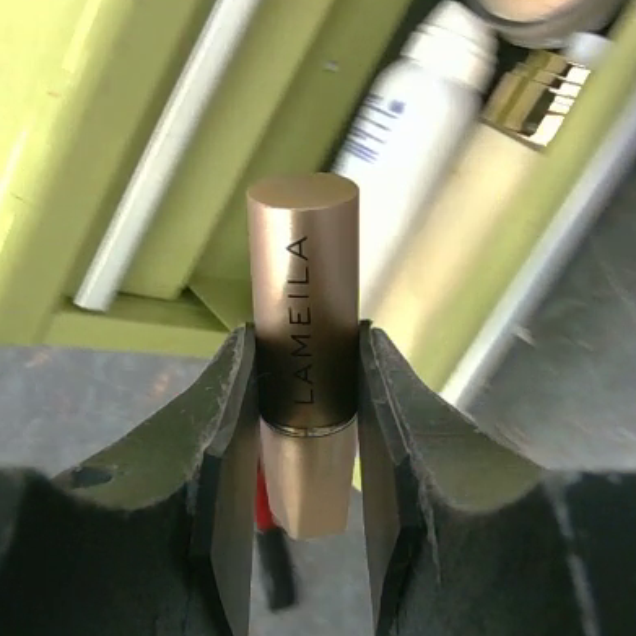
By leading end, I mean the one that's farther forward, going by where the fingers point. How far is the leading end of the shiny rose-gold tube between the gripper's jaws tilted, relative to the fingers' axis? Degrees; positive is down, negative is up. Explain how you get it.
Ends: upper (301,174); lower (309,537)
Axis, lower to upper (right, down, forward): x=-0.01, y=-0.88, z=-0.48
Fingers: x=0.00, y=-0.82, z=0.57
Result: -64

